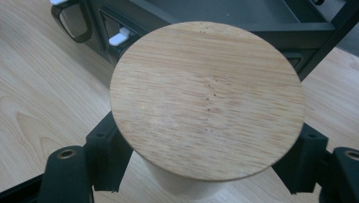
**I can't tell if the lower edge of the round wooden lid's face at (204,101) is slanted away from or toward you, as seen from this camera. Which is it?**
toward

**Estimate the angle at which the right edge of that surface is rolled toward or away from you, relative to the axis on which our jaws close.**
0 deg

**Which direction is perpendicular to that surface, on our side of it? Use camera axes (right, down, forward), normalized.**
(0.02, -0.48, -0.88)

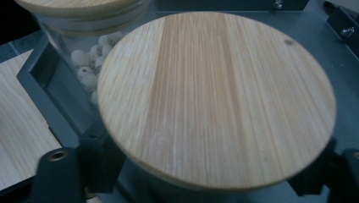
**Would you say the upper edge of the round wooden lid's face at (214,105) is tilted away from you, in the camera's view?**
yes

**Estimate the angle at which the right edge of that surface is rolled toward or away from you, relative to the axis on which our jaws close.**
0 deg

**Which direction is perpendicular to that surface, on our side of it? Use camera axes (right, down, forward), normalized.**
(0.01, -0.57, -0.82)

